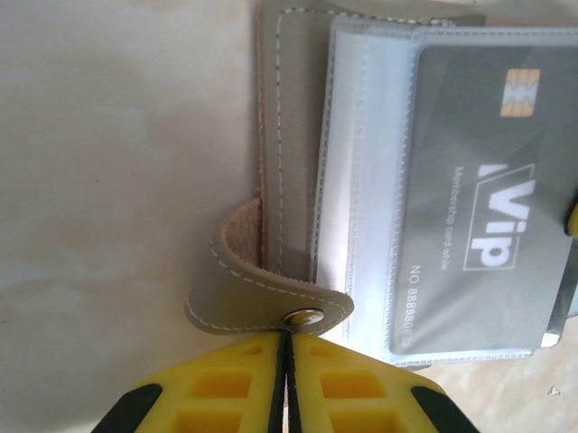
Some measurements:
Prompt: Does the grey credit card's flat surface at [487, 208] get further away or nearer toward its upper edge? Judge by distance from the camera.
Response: nearer

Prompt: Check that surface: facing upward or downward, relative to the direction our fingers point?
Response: up

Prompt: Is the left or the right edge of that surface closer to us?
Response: left

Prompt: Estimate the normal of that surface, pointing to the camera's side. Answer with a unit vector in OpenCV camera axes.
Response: [0.16, 0.29, -0.94]

